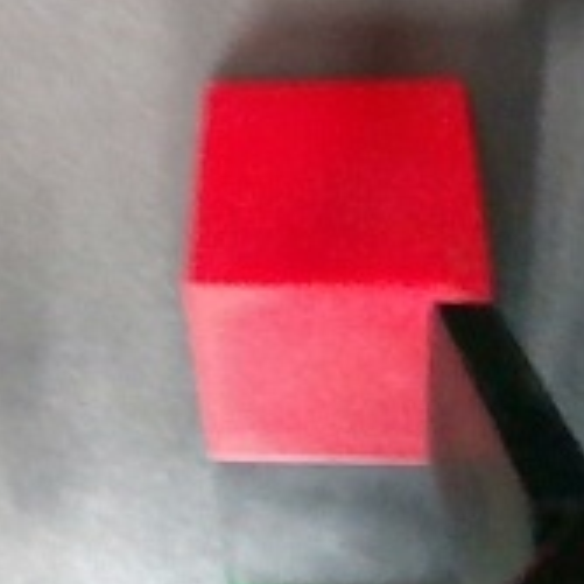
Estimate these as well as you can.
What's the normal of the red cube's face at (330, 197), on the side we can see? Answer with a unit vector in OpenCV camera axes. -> x=-0.04, y=-0.62, z=-0.78
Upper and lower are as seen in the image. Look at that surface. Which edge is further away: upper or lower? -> The upper edge
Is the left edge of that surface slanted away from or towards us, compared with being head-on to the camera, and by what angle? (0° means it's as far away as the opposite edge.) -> 2 degrees away from us
